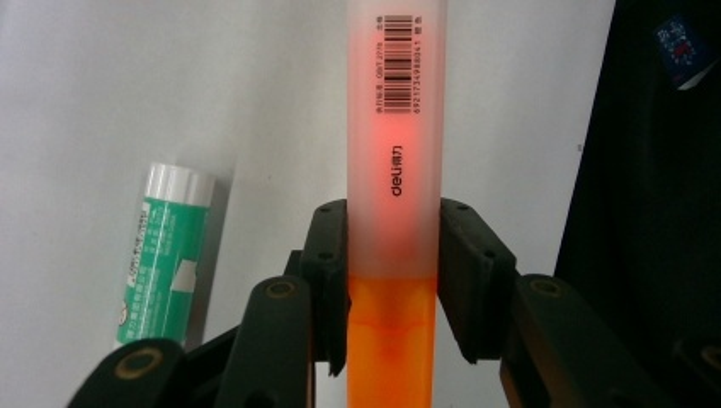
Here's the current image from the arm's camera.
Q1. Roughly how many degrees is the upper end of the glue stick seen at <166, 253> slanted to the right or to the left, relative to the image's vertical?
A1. 12 degrees to the right

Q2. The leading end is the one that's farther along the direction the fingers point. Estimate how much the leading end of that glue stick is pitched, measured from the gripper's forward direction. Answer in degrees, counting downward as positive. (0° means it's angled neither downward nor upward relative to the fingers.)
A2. -71

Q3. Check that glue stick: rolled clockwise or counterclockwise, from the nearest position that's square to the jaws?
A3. clockwise

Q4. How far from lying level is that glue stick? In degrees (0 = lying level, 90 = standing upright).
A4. 1 degree

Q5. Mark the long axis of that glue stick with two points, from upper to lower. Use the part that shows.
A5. <185, 168> and <146, 346>

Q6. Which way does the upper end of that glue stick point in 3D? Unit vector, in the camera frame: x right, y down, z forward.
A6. (0.20, -0.98, 0.03)

